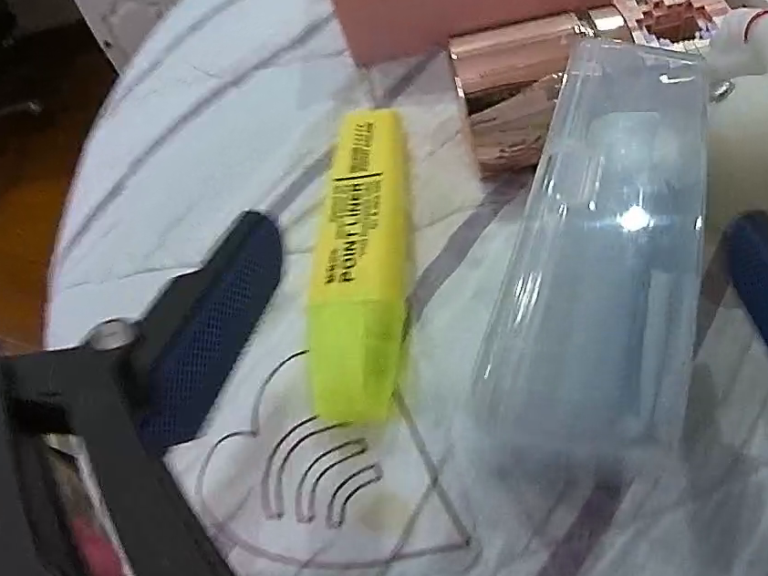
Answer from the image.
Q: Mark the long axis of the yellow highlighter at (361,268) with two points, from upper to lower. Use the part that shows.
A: (375,106) and (355,427)
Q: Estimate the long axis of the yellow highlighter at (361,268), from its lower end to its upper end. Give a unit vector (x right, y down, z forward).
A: [0.04, -0.88, 0.47]
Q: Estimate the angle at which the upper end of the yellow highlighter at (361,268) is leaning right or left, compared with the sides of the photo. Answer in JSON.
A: {"direction": "right", "degrees": 3}
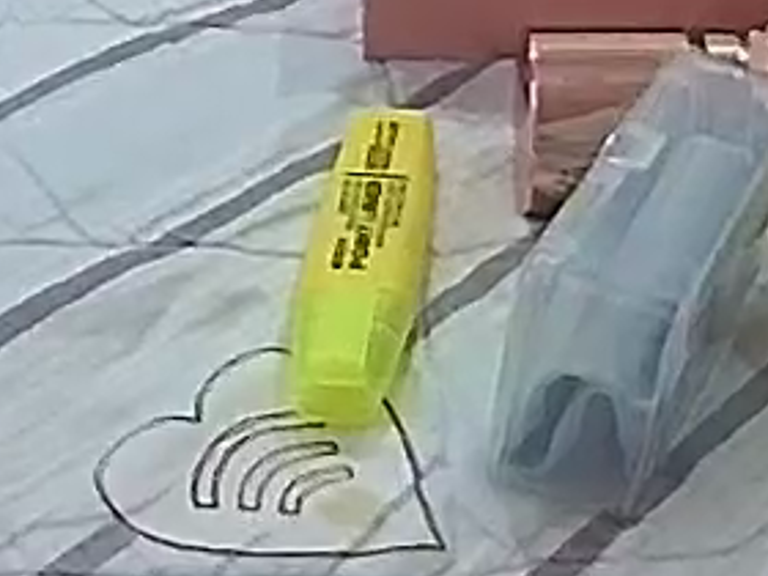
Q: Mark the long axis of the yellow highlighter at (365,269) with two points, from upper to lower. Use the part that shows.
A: (401,109) and (330,428)
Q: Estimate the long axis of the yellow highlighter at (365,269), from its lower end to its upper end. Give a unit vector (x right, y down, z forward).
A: [0.13, -0.65, 0.75]
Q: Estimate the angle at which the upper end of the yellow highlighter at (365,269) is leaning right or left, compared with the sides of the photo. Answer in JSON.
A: {"direction": "right", "degrees": 13}
